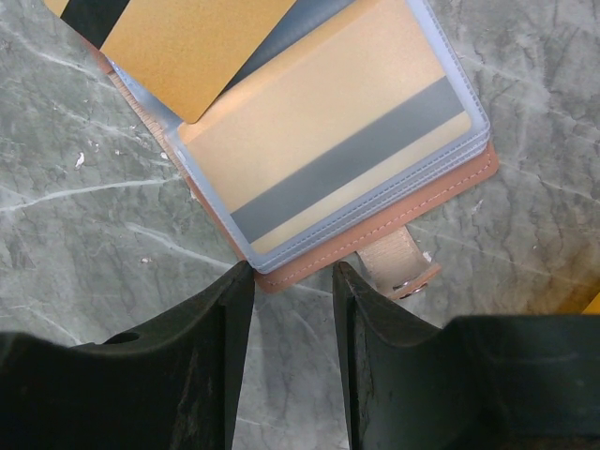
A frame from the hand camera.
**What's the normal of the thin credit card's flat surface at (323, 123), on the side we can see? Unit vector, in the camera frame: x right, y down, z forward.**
x=-0.06, y=0.25, z=-0.97

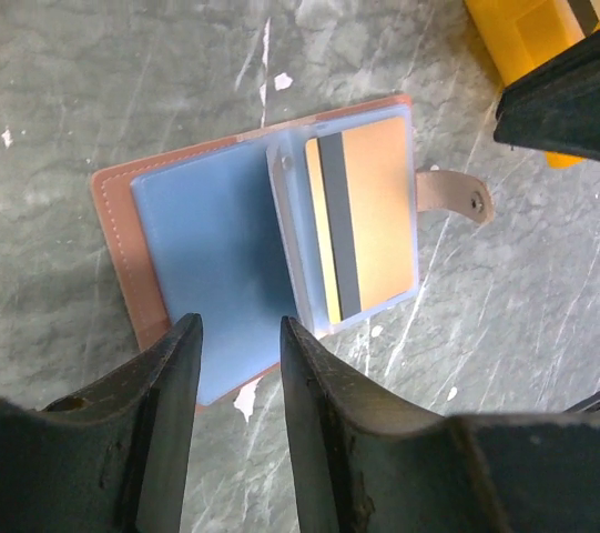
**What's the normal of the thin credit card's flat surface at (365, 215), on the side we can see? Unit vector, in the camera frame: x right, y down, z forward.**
x=0.58, y=0.24, z=-0.78

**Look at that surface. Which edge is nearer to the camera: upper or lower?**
Upper.

